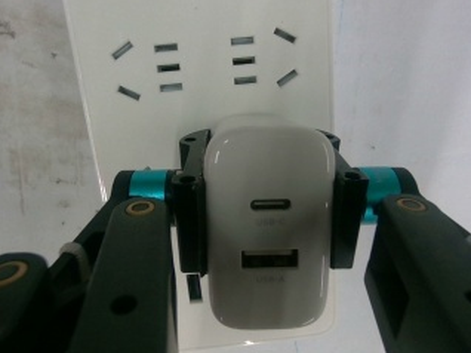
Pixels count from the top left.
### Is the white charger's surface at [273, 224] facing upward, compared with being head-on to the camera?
No.

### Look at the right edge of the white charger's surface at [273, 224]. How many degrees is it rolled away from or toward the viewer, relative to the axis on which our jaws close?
1 degree toward the viewer.

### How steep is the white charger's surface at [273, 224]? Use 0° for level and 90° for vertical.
4 degrees.

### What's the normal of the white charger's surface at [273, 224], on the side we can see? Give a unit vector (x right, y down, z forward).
(0.01, 0.19, -0.98)

